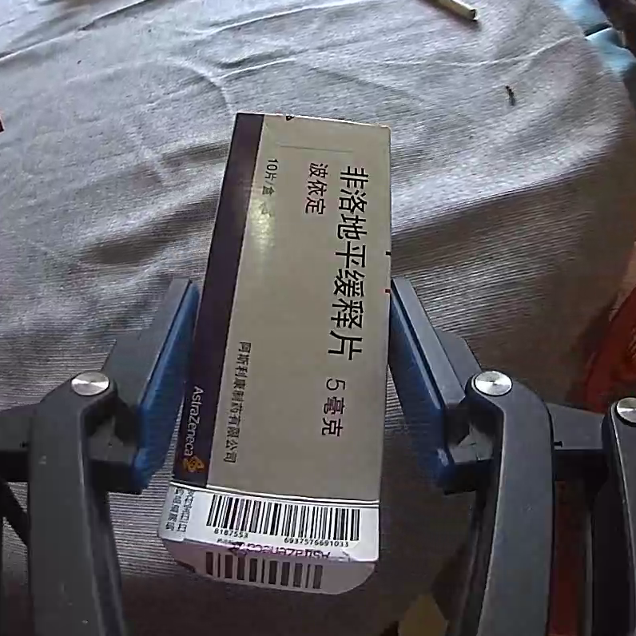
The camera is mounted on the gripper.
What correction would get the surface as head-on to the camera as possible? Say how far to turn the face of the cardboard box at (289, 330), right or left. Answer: Turn it 1° left.
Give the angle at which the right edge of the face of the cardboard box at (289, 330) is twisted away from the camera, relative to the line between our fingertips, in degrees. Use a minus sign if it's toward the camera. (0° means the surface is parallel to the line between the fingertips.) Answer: 0
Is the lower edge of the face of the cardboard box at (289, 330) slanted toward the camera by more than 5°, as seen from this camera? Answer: Yes.
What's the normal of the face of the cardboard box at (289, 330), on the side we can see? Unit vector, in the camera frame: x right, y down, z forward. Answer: x=0.06, y=-0.31, z=-0.95
